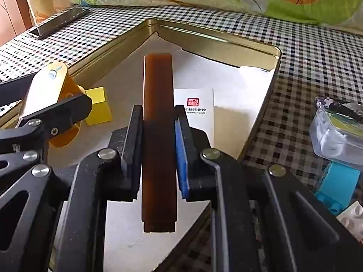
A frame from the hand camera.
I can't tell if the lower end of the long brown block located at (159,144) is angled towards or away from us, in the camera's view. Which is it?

Towards

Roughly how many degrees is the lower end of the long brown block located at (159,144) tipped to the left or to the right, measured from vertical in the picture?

Right by 1°

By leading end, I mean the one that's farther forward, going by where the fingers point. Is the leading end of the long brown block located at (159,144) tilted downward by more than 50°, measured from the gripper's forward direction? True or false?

False

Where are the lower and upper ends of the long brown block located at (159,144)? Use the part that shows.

(160,232) and (158,53)

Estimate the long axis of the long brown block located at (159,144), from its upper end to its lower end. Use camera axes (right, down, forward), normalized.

(0.05, 0.98, -0.22)

